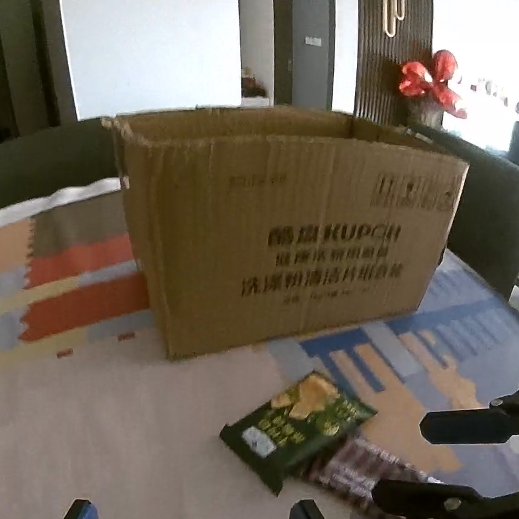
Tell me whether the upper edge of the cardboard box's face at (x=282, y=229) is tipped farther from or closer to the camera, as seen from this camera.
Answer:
Closer to the camera.
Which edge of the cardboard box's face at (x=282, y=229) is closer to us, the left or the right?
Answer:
The left edge.
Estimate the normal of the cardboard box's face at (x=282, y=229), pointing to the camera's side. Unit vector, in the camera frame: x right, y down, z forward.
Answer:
(0.37, 0.50, -0.78)
